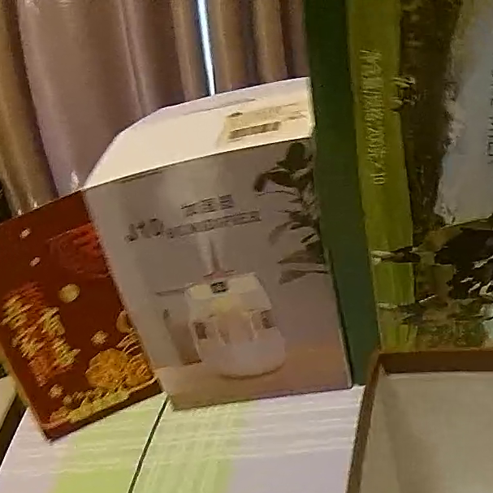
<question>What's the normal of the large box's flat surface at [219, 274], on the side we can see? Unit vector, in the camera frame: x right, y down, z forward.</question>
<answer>[-0.18, 0.51, -0.84]</answer>
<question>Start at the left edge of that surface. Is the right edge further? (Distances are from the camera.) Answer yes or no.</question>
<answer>No</answer>
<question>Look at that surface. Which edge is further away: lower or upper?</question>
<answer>Lower</answer>
